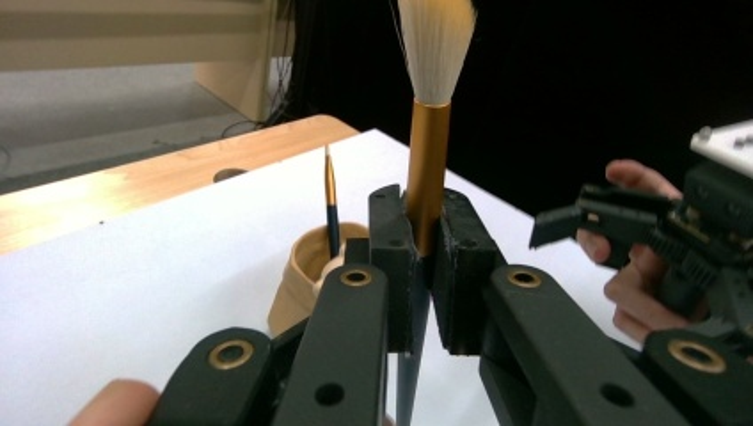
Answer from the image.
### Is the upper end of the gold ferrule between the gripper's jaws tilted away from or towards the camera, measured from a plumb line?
Away

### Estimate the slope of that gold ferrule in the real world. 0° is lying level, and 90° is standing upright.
68°

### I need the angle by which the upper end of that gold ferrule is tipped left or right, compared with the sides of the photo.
3° right

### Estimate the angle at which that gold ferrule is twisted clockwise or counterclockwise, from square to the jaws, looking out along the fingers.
1° clockwise

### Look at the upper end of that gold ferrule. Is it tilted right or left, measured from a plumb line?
Left

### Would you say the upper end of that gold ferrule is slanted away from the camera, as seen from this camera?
No

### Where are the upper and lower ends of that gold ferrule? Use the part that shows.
column 430, row 102 and column 421, row 254

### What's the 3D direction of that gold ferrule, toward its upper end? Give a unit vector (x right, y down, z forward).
x=0.01, y=-0.94, z=-0.34

